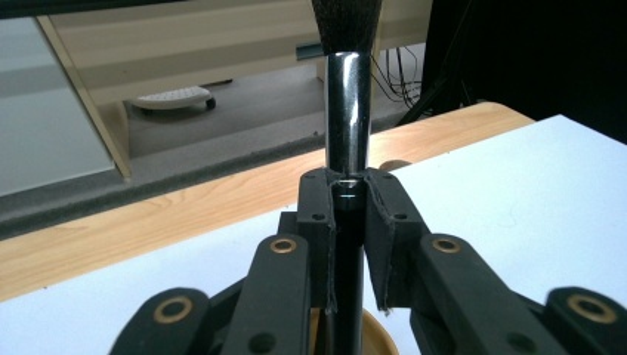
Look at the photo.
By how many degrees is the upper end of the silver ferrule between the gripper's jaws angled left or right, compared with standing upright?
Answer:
2 degrees left
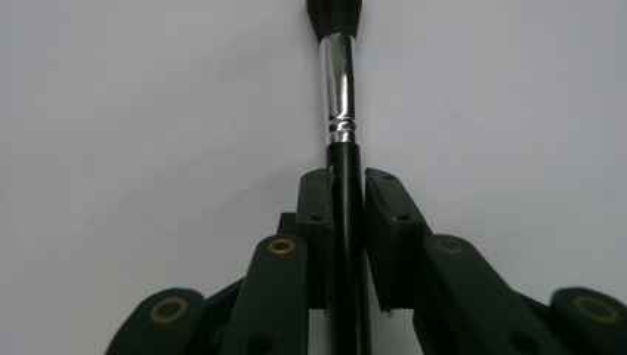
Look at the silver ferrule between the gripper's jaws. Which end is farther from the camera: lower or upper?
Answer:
the upper end
